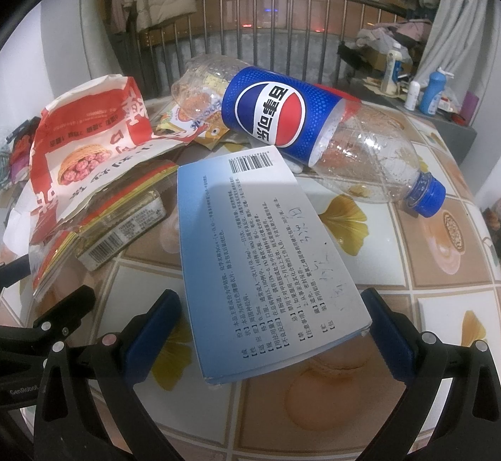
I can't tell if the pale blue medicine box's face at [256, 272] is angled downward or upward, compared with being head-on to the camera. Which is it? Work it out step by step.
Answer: Normal (right, down, forward): (-0.08, -0.59, -0.81)
Result: up
